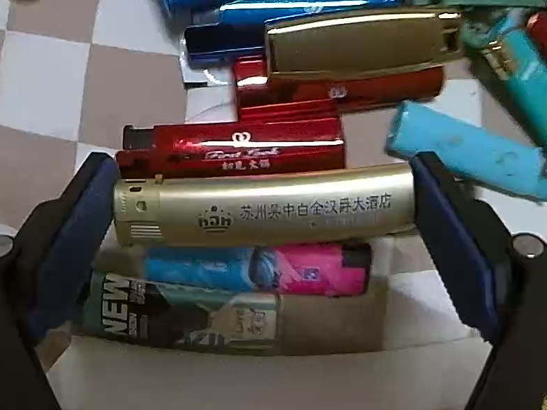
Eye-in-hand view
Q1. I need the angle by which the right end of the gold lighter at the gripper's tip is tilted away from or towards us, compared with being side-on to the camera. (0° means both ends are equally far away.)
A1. 4 deg towards

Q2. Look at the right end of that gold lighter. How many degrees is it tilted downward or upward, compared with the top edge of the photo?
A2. 4 deg up

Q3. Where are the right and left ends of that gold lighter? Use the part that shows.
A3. [414, 194] and [114, 216]

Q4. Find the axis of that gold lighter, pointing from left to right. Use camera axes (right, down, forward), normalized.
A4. (1.00, -0.08, -0.04)

